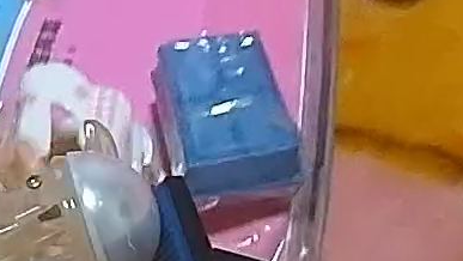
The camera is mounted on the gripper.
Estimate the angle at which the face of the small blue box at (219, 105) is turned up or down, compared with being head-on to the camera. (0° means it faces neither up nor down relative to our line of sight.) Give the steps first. Normal (right, down, forward): (0.02, -0.54, -0.84)
Result: 35° up
